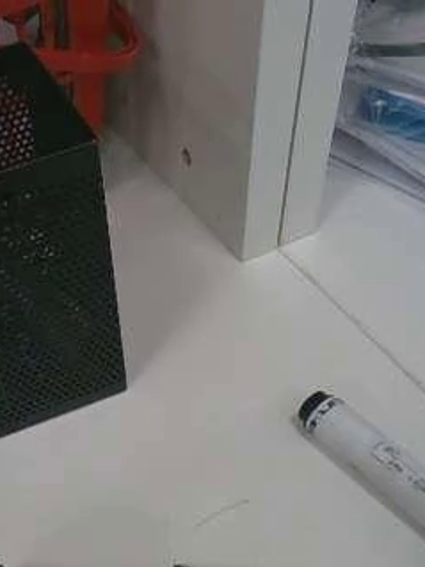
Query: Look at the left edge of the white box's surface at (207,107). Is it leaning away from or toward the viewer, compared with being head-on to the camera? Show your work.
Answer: Normal (right, down, forward): (-0.84, 0.37, -0.40)
Result: away from the viewer
